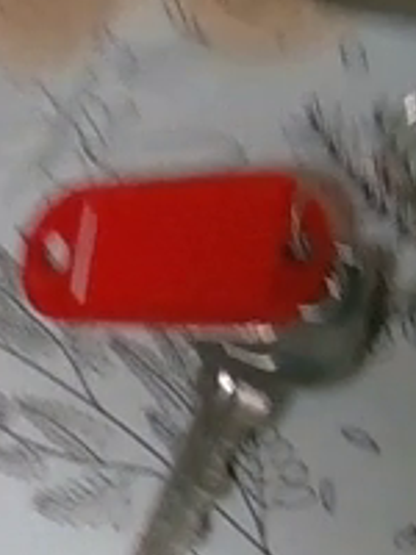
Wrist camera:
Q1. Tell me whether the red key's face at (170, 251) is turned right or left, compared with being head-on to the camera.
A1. left

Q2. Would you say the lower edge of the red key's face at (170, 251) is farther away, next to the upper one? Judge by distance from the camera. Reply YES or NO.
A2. NO

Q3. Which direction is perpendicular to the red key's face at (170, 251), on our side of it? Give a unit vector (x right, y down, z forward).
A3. x=-0.49, y=-0.27, z=-0.83

